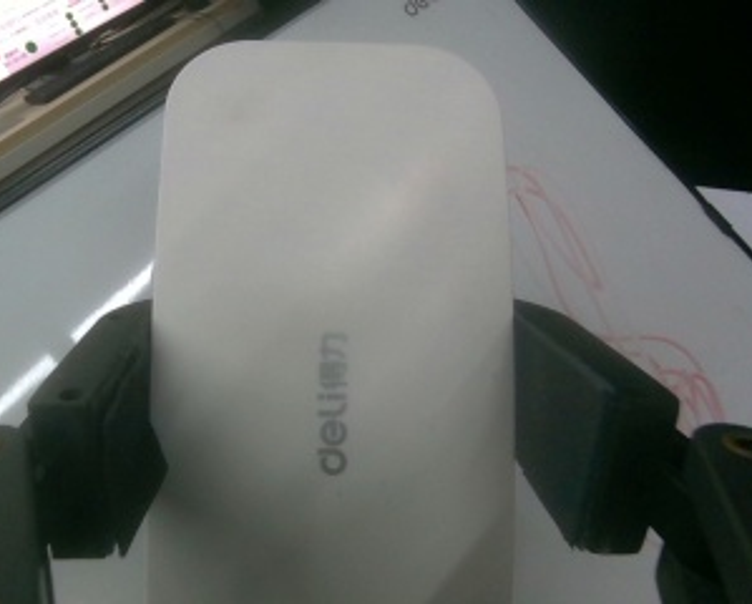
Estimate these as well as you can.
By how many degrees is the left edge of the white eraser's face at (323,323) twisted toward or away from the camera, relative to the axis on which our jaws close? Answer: Away from the camera by 1 degree
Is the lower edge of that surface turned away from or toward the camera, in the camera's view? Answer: Toward the camera
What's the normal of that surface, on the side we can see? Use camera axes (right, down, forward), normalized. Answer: (0.15, -0.21, -0.97)
